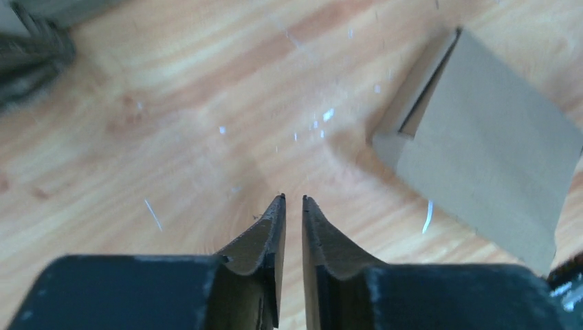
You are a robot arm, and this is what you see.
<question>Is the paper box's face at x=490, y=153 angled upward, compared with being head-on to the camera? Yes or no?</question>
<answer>Yes</answer>
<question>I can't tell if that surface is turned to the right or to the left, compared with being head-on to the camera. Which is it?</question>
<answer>To the right</answer>
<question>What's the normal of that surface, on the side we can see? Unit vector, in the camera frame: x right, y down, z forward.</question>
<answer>x=0.29, y=-0.12, z=-0.95</answer>
